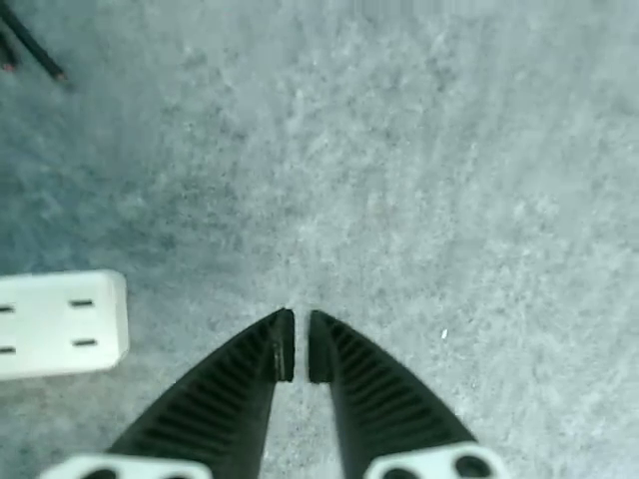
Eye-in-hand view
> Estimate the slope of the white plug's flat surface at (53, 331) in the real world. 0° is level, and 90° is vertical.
8 degrees
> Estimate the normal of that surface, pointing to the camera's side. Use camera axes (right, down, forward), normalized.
x=0.17, y=0.07, z=-0.98
